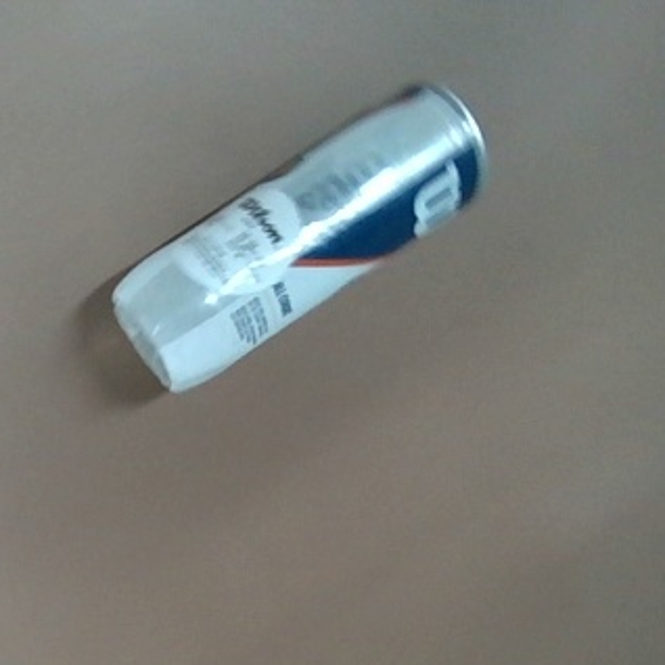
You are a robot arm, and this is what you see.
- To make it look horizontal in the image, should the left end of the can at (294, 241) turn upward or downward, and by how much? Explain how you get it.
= Ends: left (133, 346); right (475, 122)
Result: Turn it 33° up.
